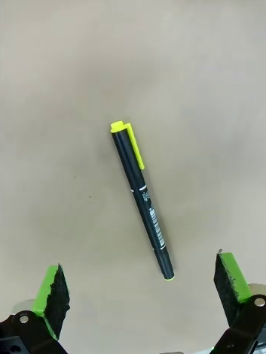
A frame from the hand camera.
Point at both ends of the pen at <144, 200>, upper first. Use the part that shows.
<117, 121> and <169, 280>

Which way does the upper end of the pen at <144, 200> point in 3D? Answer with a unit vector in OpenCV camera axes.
x=-0.30, y=-0.90, z=-0.30

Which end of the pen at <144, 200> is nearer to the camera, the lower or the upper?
The upper end

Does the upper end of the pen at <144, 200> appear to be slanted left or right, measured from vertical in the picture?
Left

